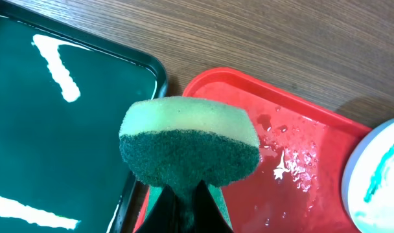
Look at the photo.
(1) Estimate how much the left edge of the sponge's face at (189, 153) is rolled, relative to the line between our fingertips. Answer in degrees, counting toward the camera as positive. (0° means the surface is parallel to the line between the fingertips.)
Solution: 4
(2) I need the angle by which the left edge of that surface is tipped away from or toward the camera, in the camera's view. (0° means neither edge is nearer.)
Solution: 5° toward
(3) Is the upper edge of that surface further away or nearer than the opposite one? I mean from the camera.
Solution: nearer
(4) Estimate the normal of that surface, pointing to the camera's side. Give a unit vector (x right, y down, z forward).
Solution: [0.10, 0.37, -0.92]
